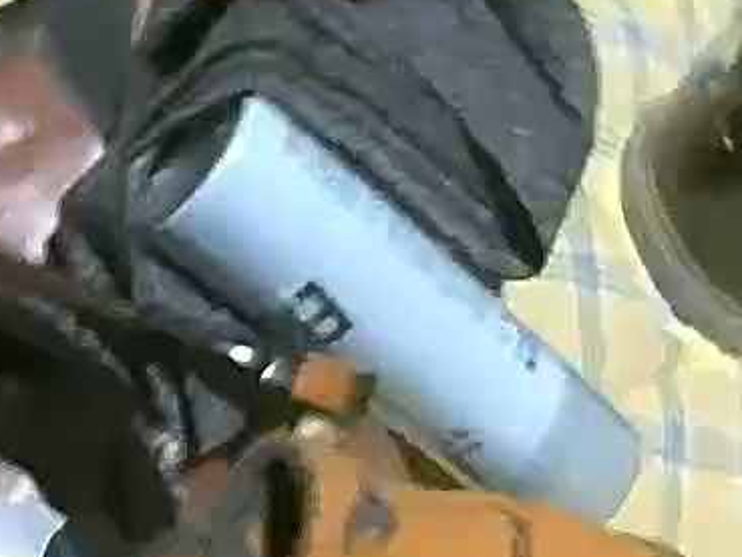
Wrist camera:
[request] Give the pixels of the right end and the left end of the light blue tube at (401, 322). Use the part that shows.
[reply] (612, 514) and (180, 136)
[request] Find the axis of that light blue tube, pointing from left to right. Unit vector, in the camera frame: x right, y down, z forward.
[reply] (0.70, 0.59, 0.41)
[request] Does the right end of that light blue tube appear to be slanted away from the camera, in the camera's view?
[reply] Yes.
